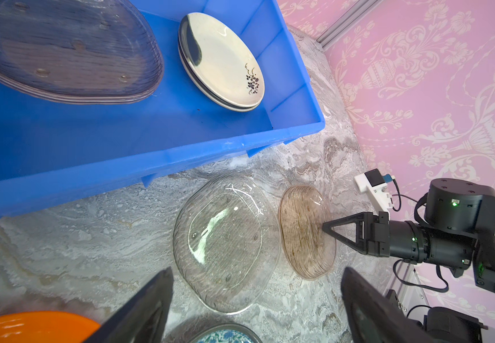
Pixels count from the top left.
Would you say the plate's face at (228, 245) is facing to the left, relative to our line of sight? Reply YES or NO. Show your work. Normal (right, down, forward): [0.58, -0.29, -0.76]
Result: NO
